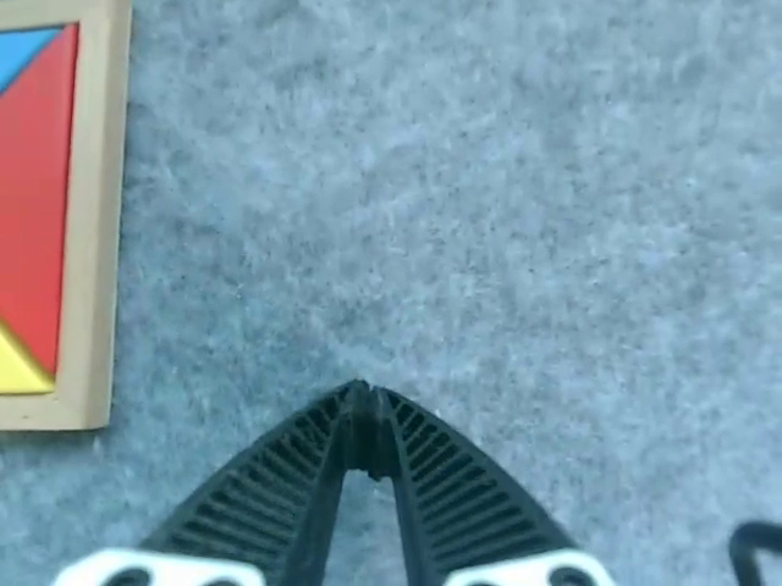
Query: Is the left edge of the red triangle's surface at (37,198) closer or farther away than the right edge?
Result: farther away
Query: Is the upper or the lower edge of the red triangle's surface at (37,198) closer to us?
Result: lower
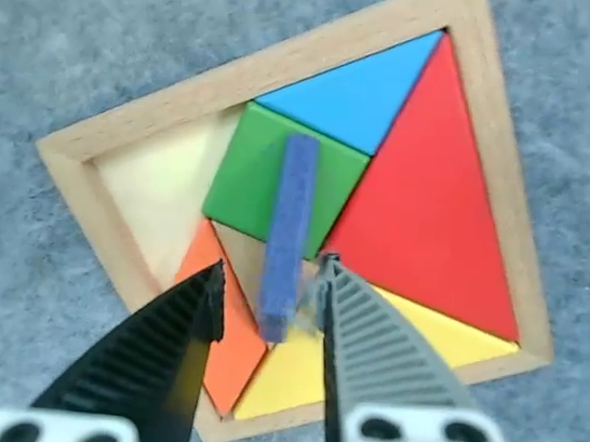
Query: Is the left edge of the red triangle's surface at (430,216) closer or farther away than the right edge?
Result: closer
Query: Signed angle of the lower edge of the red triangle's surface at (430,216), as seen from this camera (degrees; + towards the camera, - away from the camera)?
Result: -24
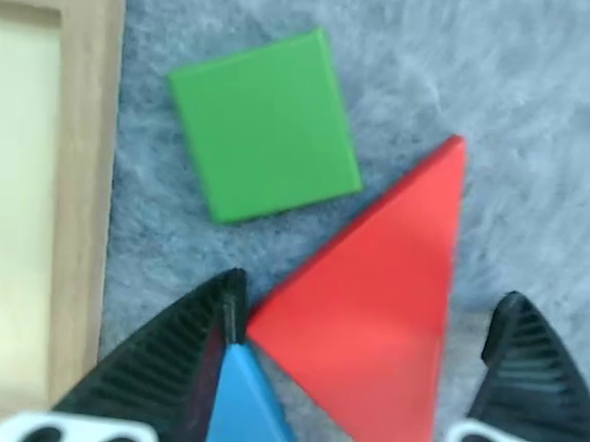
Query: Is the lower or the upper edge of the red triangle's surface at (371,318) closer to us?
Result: upper
